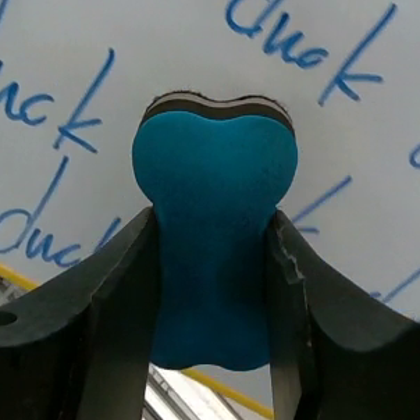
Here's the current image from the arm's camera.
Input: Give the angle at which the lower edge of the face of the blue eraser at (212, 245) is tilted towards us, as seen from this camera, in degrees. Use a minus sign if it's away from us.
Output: -26
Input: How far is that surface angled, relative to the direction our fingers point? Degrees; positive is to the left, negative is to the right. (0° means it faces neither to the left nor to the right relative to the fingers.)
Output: -2
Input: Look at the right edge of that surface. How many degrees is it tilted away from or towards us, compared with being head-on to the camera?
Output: 1 deg towards us.
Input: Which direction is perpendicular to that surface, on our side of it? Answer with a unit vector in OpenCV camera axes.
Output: [-0.02, 0.38, -0.93]
